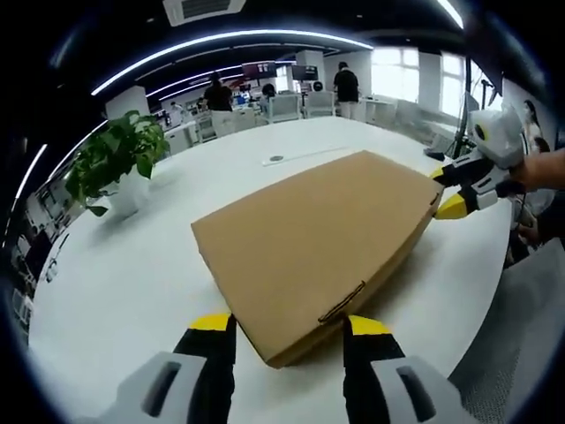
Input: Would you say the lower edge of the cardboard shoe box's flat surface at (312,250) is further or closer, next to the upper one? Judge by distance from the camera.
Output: Closer
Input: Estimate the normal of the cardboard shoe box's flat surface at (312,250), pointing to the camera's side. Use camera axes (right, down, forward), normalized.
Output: x=-0.13, y=-0.78, z=-0.61
